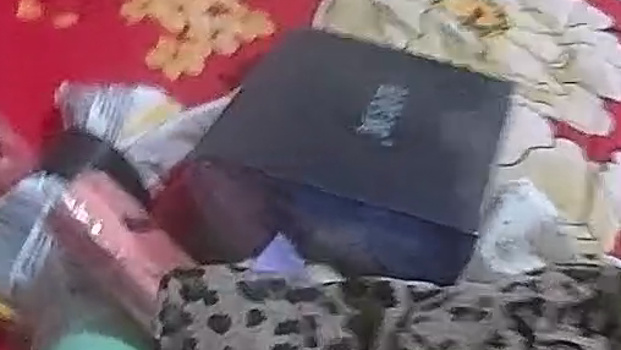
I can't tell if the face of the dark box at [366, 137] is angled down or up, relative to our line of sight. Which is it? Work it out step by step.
Normal (right, down, forward): x=0.09, y=-0.75, z=-0.66
Result: Up
